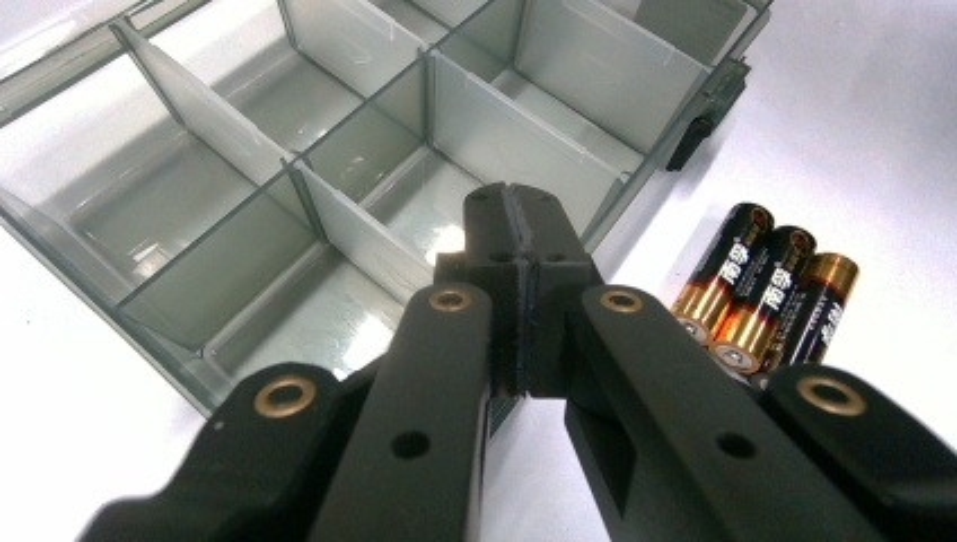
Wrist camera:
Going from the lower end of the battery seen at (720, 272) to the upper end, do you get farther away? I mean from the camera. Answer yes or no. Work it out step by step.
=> Ends: upper (756, 204); lower (685, 336)
Axis, lower to upper (right, down, forward): x=0.57, y=-0.75, z=0.34
Result: yes
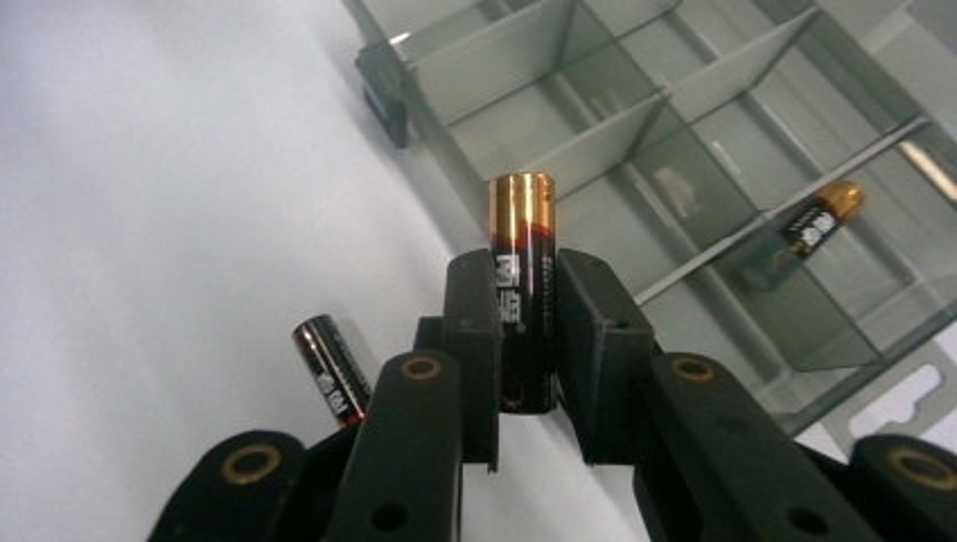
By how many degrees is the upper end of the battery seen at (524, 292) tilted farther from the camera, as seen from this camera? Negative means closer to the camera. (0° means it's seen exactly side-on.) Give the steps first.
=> Ends: upper (518, 174); lower (531, 412)
Axis, lower to upper (right, down, forward): x=-0.05, y=-0.99, z=0.10
Result: 3
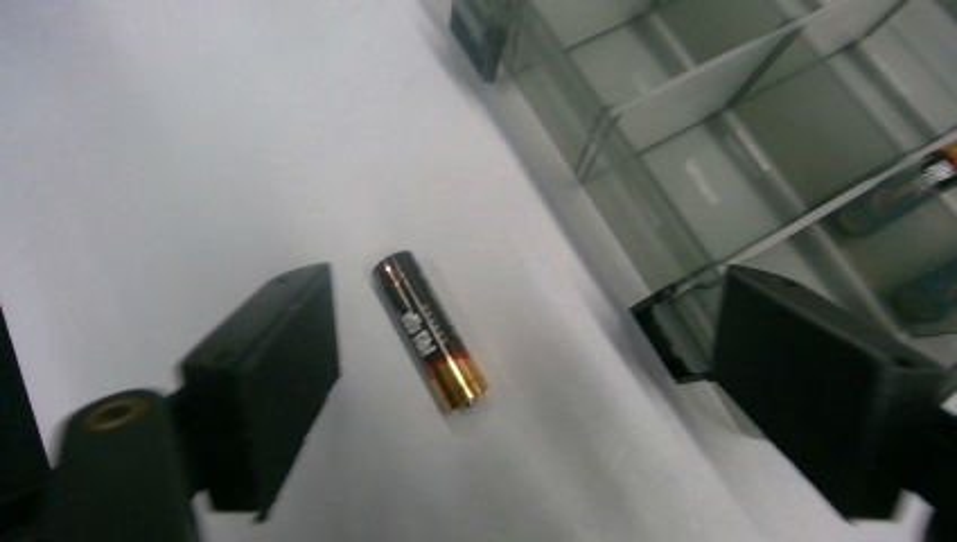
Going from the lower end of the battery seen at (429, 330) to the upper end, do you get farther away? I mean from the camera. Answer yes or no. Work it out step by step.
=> Ends: upper (391, 255); lower (468, 406)
Axis, lower to upper (right, down, forward): x=-0.47, y=-0.86, z=0.21
Result: yes
